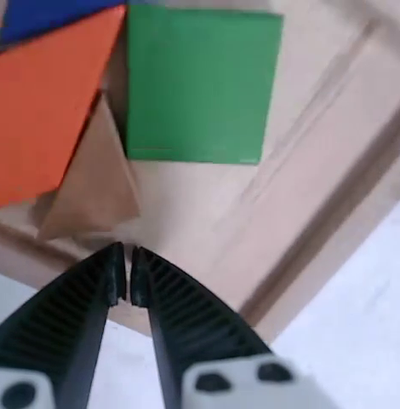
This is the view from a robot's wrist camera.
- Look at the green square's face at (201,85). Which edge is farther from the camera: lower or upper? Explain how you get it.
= Normal (right, down, forward): (0.10, 0.44, -0.89)
Result: the lower edge
